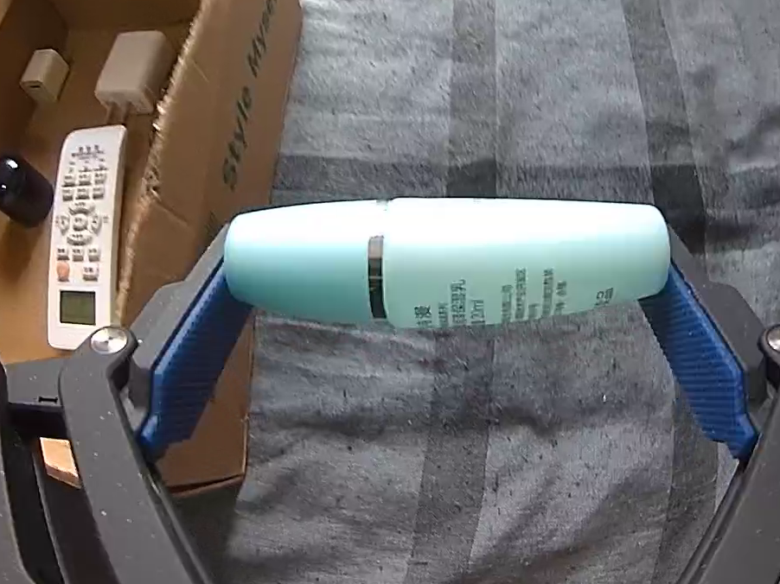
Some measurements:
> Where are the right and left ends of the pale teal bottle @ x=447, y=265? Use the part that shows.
x=670, y=249 and x=224, y=259
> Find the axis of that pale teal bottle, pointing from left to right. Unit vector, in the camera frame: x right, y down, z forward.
(1.00, 0.00, -0.10)
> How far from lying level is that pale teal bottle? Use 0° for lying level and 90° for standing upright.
1°.
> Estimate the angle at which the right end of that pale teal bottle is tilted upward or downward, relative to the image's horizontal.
Upward by 1°.
